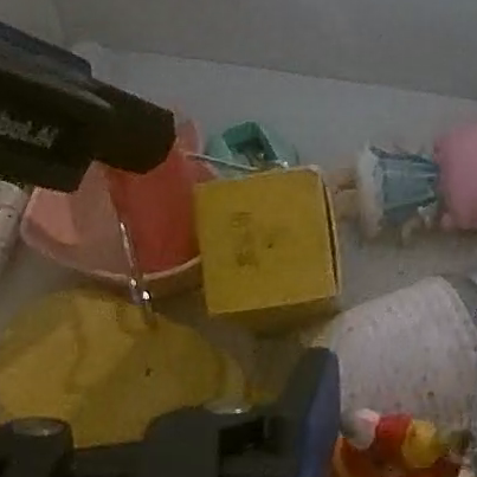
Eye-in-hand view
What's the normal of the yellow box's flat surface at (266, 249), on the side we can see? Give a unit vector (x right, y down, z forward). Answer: [-0.18, -0.17, -0.97]
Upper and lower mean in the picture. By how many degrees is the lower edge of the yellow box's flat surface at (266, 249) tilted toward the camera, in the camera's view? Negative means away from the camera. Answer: 9
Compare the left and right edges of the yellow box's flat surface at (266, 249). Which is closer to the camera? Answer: Right
